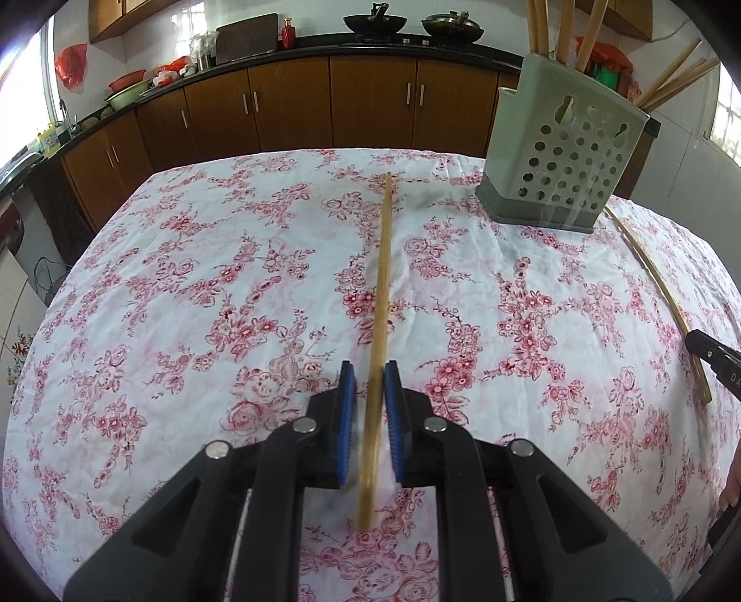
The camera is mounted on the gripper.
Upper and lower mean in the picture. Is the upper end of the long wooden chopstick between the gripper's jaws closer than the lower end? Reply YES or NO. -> NO
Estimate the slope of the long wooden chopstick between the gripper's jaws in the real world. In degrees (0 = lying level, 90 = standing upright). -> 0 deg
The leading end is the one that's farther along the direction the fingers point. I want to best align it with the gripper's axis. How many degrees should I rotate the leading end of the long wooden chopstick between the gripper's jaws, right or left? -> Turn it 6 deg left
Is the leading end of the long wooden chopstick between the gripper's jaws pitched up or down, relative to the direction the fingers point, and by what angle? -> 36 deg up
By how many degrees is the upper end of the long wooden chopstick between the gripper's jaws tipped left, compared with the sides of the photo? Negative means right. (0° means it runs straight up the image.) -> -4
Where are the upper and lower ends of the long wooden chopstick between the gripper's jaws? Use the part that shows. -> (389,171) and (363,531)
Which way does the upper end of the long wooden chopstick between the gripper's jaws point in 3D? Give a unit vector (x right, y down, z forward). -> (0.08, -0.78, 0.62)
